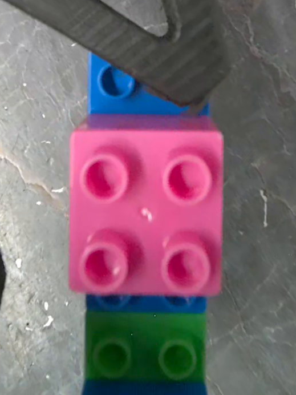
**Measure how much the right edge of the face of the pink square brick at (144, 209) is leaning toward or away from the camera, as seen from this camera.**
0 degrees

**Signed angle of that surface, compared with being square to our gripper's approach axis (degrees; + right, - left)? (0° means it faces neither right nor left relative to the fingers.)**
2

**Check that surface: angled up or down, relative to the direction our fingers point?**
Up

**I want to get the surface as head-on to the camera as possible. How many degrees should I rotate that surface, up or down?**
Turn it 19 degrees up

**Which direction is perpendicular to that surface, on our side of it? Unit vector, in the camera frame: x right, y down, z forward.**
(0.01, 0.29, -0.96)

